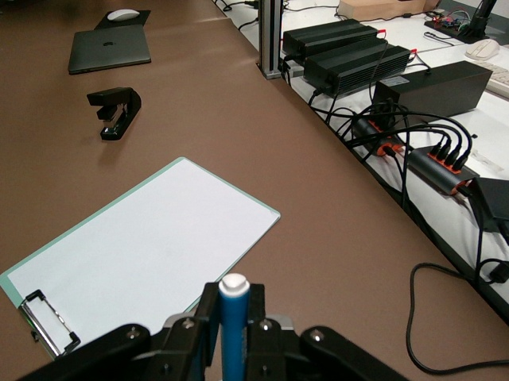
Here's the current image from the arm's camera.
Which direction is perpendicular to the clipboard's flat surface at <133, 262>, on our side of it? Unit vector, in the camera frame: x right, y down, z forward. x=-0.01, y=-0.71, z=-0.70
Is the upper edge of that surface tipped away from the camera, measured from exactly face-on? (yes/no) yes
